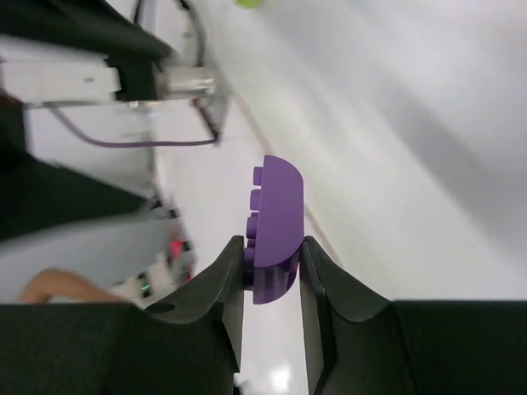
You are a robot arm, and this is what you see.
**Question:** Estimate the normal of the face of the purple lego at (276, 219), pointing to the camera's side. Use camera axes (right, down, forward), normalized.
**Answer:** [0.09, -0.63, -0.77]

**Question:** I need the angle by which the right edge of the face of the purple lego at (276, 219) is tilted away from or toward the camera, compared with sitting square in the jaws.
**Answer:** Away by 7 degrees.

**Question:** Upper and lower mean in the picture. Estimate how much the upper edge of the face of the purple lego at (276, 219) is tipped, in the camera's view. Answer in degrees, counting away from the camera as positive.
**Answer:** 36

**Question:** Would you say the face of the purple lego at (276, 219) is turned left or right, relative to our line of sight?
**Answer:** Right.

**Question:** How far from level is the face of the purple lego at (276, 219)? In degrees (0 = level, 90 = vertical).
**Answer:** 80 degrees.

